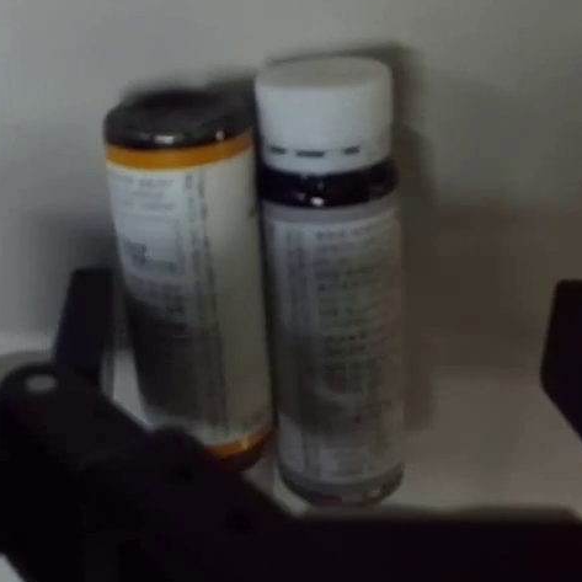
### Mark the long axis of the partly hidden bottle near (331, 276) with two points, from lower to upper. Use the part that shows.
(341, 504) and (320, 57)

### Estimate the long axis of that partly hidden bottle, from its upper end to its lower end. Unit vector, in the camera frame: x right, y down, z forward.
(0.05, 0.90, 0.42)

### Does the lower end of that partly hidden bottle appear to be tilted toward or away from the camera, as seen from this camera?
Away

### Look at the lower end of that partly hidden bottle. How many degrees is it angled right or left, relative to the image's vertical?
Right by 3 degrees

